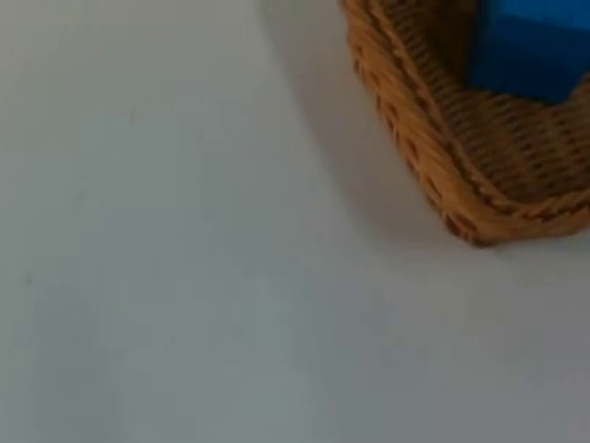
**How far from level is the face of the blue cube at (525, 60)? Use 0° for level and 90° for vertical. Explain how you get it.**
Normal (right, down, forward): [-0.18, 0.84, -0.51]
Up: [0.17, -0.50, -0.85]
Result: 89 deg

